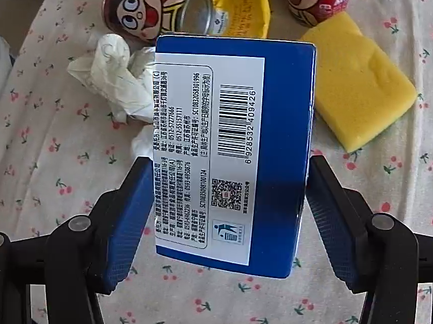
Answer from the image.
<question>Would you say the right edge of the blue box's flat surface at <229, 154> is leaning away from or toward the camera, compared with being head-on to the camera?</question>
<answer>Toward</answer>
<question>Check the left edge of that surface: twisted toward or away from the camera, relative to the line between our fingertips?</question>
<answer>Away</answer>
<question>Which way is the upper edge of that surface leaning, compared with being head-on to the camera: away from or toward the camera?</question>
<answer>Toward</answer>
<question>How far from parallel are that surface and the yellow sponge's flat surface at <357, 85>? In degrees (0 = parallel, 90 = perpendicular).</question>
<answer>26°</answer>
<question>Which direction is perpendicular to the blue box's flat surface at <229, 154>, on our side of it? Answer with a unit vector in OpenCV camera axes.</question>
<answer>x=-0.28, y=0.30, z=-0.91</answer>
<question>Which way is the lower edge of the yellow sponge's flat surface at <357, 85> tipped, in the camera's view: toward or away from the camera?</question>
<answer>Toward</answer>
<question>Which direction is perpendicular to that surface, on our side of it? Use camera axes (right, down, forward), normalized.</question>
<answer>x=-0.28, y=-0.16, z=-0.95</answer>
